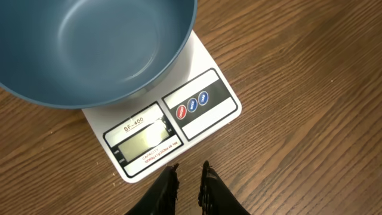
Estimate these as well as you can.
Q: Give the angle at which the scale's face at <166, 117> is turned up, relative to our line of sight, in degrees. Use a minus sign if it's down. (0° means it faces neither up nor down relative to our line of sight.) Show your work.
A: Normal (right, down, forward): (0.08, -0.09, -0.99)
Result: 2
